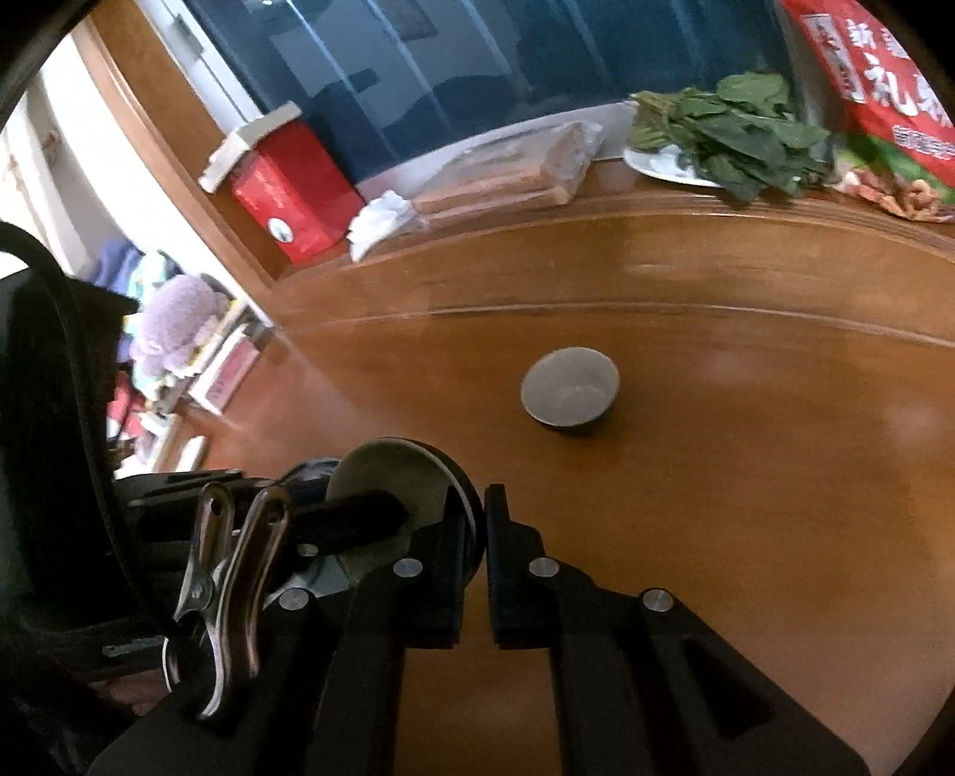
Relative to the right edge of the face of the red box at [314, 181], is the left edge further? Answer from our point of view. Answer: No
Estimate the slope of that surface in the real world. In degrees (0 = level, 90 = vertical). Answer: 90°
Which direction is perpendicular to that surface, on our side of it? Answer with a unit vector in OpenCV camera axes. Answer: [0.81, 0.10, -0.58]
